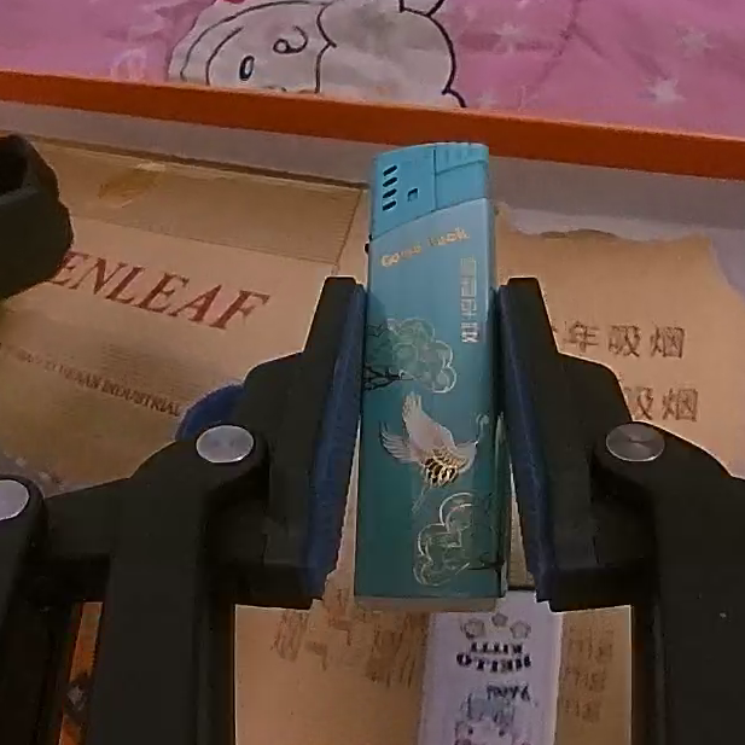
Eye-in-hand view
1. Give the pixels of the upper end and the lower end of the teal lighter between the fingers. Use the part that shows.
column 436, row 143 and column 430, row 609
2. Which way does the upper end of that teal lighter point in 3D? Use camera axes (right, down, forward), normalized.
(0.04, -0.97, 0.22)
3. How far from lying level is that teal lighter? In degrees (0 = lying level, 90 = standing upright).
6°
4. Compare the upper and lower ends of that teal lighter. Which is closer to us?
the lower end
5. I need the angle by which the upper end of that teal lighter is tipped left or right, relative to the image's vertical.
1° right
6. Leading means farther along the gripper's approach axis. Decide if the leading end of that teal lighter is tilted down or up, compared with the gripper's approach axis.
up
